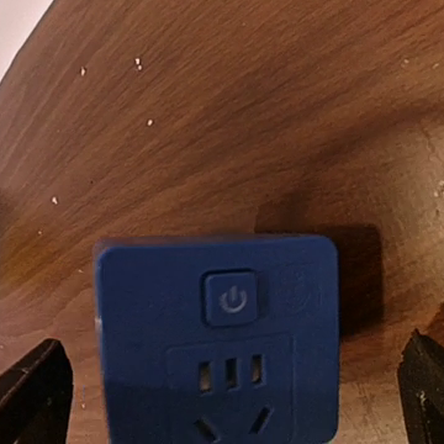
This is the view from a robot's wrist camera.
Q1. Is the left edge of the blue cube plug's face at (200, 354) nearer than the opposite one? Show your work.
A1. Normal (right, down, forward): (0.22, -0.05, -0.97)
Result: yes

